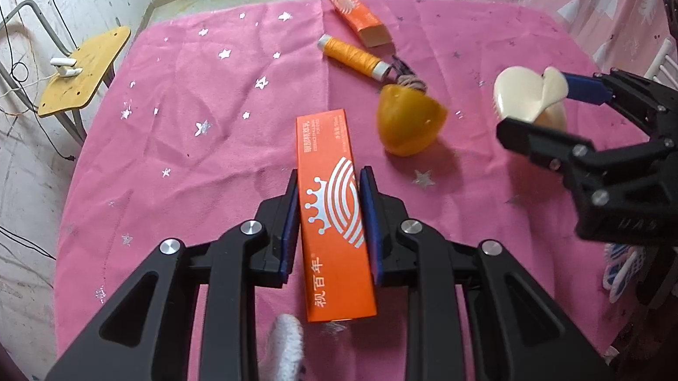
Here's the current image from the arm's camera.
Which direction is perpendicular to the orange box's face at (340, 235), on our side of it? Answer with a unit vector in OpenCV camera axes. x=-0.08, y=-0.43, z=-0.90
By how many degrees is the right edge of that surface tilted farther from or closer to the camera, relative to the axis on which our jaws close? Closer by 7°.
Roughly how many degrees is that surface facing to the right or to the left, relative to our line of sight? Left by 5°.
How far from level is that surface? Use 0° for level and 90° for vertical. 7°.
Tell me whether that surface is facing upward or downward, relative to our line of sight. Up.
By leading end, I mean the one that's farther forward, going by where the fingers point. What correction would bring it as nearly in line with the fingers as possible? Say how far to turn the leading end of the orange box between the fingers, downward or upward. Turn it down by 33°.
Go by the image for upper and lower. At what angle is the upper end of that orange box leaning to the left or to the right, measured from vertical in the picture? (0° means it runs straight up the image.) Left by 5°.
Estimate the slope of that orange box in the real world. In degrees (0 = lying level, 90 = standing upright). 2°.
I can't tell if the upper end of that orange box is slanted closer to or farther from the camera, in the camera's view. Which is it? Farther.
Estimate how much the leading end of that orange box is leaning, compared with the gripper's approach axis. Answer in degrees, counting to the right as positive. -5
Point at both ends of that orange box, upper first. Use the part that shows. (322, 111) and (340, 320)
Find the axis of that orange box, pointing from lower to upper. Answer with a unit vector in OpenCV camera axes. x=-0.09, y=-0.90, z=0.42
